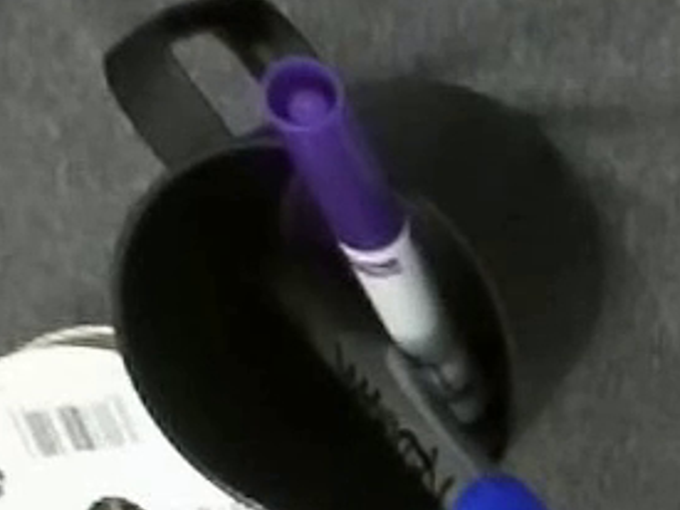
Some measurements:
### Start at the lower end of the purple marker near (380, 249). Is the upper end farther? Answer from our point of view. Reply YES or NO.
NO

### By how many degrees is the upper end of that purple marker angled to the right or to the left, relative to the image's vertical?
Left by 29 degrees.

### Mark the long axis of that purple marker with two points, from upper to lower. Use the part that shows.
(277, 60) and (474, 421)

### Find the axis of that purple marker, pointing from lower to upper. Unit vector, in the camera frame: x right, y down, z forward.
x=-0.27, y=-0.52, z=-0.81

